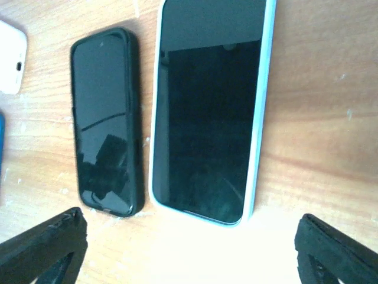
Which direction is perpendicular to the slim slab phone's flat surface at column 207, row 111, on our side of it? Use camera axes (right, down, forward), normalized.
(-0.50, 0.08, -0.86)

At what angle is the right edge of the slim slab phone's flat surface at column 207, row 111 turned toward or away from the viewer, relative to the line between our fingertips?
29° toward

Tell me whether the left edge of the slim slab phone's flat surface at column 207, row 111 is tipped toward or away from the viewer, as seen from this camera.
Away

